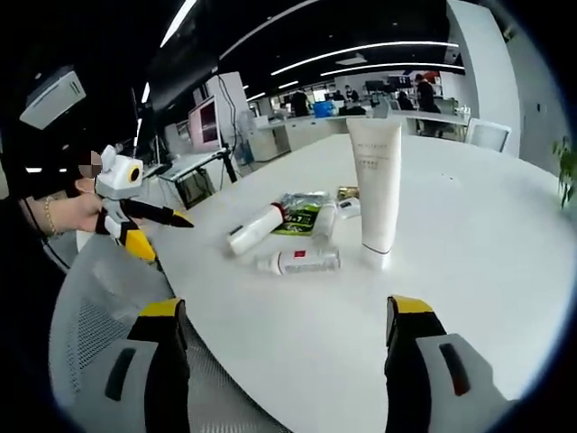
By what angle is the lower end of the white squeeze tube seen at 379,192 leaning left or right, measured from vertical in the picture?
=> right by 1 degree
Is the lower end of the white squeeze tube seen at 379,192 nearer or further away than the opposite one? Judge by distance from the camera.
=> further away
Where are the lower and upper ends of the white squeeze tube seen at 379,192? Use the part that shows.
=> 375,268 and 373,117
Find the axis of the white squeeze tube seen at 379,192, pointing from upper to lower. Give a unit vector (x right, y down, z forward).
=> (0.20, 0.87, 0.45)
